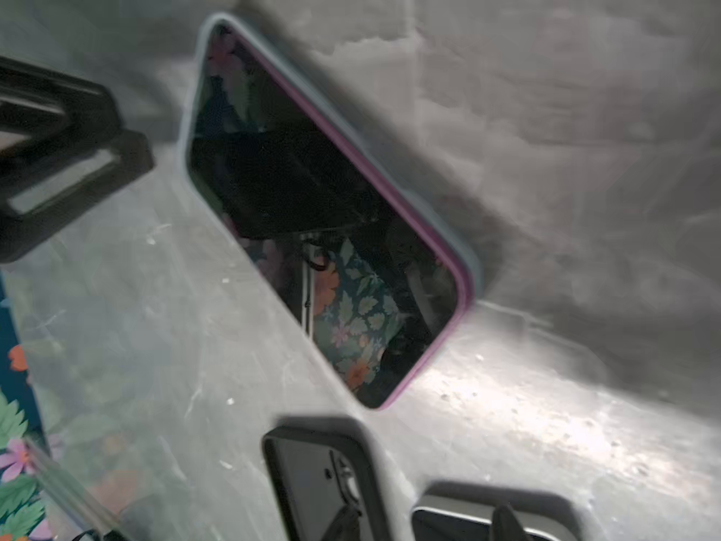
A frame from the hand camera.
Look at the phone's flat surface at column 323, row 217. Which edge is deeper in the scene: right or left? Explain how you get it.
Normal (right, down, forward): [-0.59, 0.17, -0.79]
Result: The left edge.
